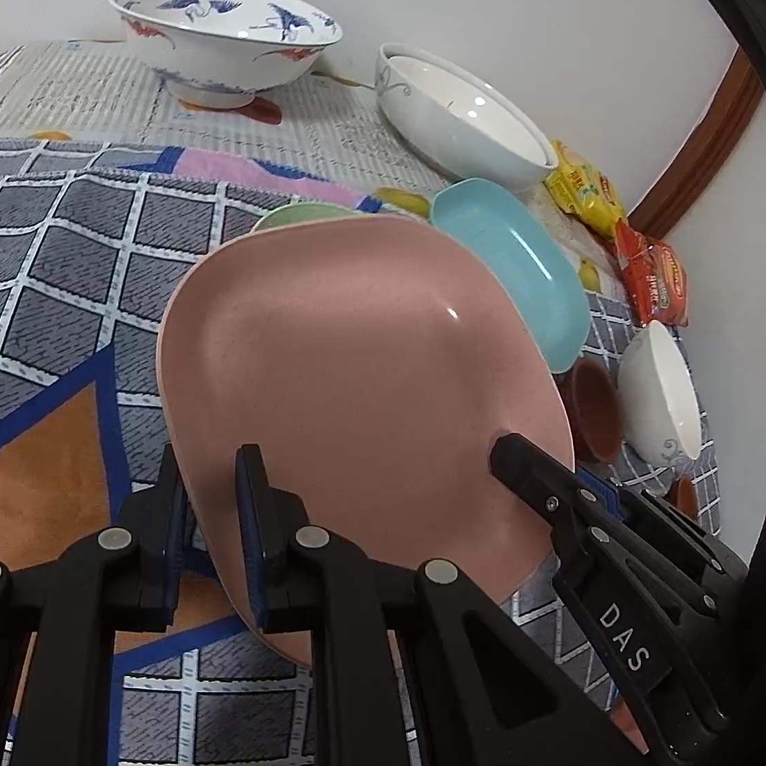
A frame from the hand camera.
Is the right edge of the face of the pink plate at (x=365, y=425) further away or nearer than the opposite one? further away
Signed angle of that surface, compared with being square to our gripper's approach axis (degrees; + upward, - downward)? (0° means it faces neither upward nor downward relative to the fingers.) 38
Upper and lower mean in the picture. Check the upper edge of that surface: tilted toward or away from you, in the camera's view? away from me
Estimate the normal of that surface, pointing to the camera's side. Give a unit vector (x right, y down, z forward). x=0.47, y=-0.32, z=-0.82
